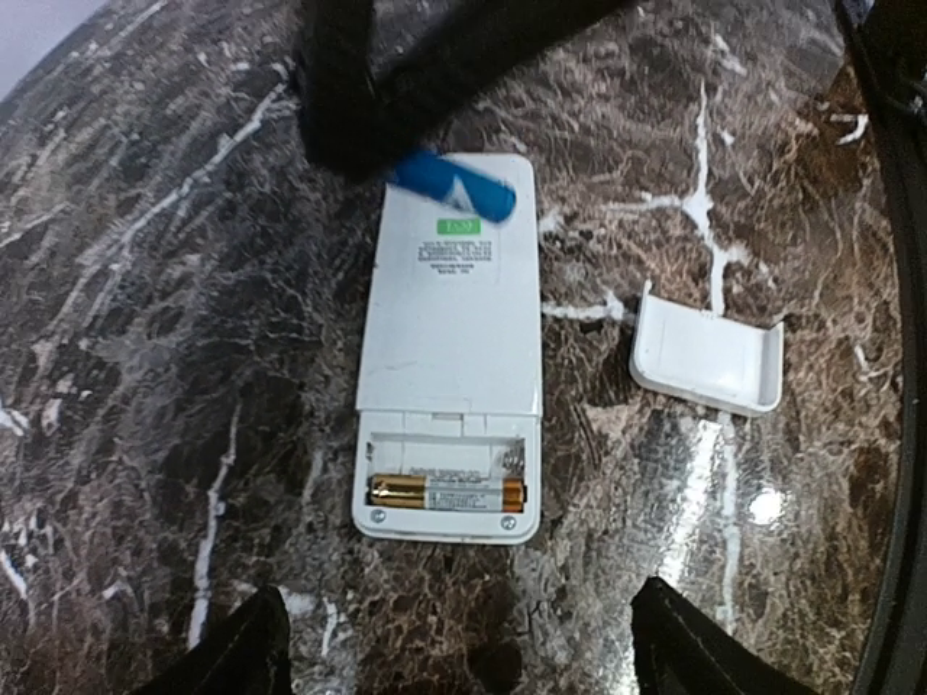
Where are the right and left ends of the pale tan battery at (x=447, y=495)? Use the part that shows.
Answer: (x=526, y=498) and (x=368, y=489)
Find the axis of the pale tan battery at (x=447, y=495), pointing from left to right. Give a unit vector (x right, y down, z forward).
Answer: (1.00, 0.02, -0.08)
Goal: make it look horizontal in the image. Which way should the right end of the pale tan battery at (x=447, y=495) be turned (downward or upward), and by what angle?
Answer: Turn it 3° upward
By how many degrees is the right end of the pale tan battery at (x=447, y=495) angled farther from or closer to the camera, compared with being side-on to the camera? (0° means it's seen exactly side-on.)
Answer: 6° closer to the camera
